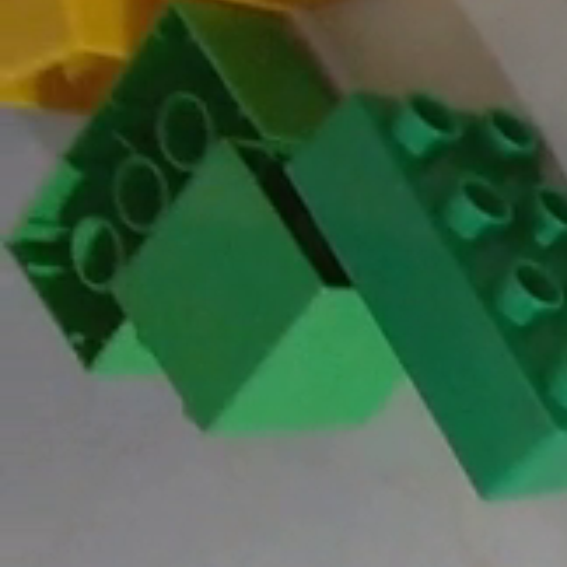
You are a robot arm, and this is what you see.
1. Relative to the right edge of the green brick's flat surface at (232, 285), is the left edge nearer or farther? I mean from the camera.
farther
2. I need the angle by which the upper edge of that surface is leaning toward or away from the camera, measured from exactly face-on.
0°
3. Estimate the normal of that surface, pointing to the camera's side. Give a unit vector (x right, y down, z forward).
[-0.78, 0.00, -0.63]
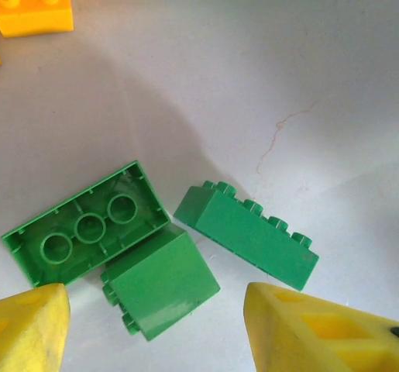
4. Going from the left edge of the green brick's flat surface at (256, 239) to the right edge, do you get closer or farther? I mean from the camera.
farther
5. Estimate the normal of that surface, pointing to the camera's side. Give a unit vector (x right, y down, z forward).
[0.37, 0.07, -0.93]
